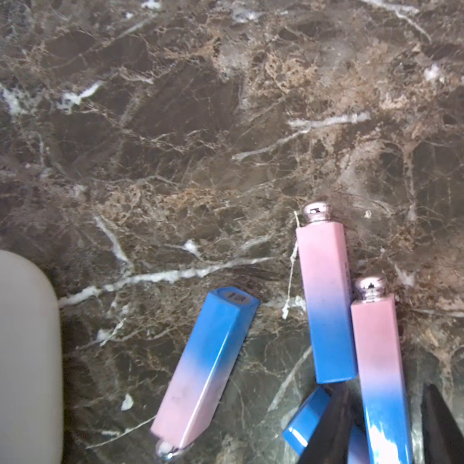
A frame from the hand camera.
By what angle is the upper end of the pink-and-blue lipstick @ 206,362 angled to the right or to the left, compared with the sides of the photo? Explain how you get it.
Ends: upper 235,287; lower 167,459
Result: 21 degrees right
